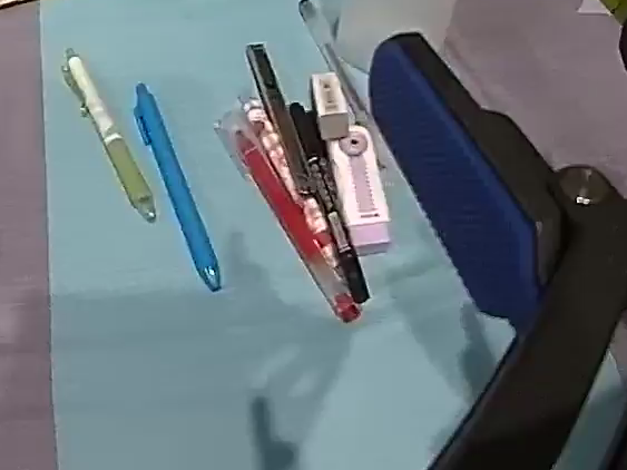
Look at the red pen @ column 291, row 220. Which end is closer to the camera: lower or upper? lower
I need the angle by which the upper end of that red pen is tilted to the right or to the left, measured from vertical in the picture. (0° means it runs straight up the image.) 32° left
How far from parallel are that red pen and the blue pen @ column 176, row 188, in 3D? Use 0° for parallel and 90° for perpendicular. 4°
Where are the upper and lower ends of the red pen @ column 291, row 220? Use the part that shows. column 228, row 117 and column 353, row 321
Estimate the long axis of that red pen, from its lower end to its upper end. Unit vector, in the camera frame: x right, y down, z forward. x=-0.49, y=-0.78, z=0.39
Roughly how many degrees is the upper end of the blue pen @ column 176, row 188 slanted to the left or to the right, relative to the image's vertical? 22° left
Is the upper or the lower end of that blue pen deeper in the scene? upper
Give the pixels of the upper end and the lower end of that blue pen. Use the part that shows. column 136, row 85 and column 218, row 290
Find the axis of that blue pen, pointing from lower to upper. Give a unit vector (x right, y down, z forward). x=-0.44, y=-0.81, z=0.40
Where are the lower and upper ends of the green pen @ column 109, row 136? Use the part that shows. column 155, row 220 and column 65, row 51
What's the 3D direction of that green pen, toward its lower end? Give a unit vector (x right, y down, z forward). x=0.55, y=0.77, z=-0.32
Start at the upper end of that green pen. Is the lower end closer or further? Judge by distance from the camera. closer
